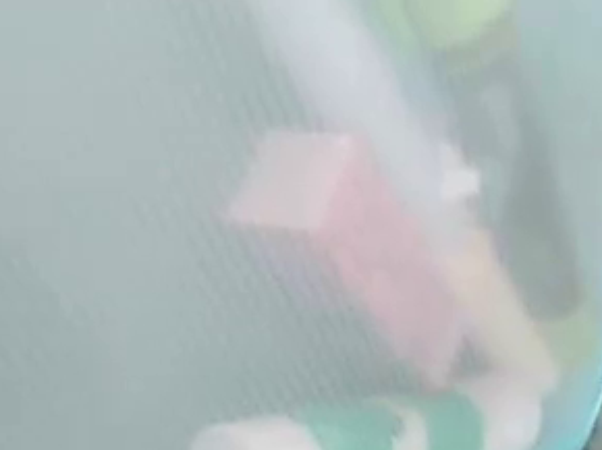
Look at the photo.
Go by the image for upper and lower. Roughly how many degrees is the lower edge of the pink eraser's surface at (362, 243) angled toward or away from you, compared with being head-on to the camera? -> 10 deg toward
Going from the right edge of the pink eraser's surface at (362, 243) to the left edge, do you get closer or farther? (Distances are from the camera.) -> closer
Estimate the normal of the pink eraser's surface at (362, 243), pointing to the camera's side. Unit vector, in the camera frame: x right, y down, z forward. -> x=0.45, y=-0.17, z=-0.87
